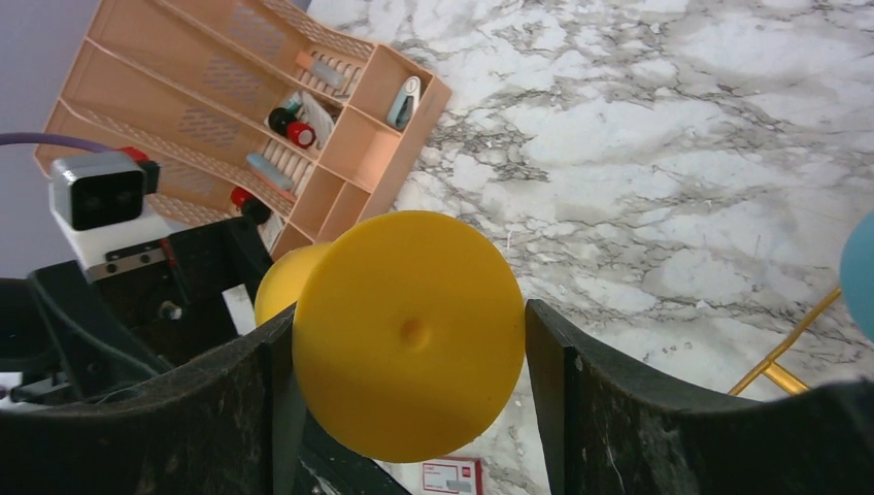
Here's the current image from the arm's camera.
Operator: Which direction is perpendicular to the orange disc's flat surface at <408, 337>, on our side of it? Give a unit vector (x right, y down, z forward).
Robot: [0.24, -0.08, -0.97]
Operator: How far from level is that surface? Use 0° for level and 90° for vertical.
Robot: 46 deg
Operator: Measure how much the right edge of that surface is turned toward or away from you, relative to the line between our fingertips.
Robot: Away by 15 deg
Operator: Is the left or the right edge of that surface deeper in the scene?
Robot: Right
